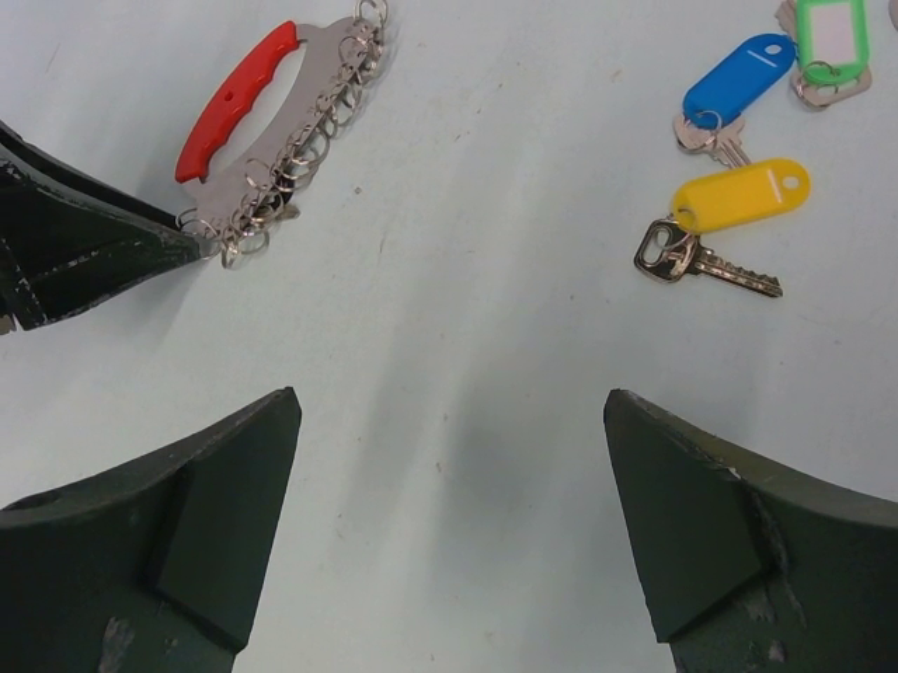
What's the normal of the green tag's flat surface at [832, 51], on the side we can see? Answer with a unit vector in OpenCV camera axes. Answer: (-0.34, -0.31, -0.89)
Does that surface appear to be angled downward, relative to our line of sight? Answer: No.
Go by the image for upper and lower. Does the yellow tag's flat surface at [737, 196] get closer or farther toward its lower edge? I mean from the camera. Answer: Closer.
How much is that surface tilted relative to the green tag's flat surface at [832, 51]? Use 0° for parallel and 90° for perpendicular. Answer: 8 degrees.
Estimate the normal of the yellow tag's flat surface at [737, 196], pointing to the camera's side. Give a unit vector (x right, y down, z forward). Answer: (-0.28, -0.20, -0.94)
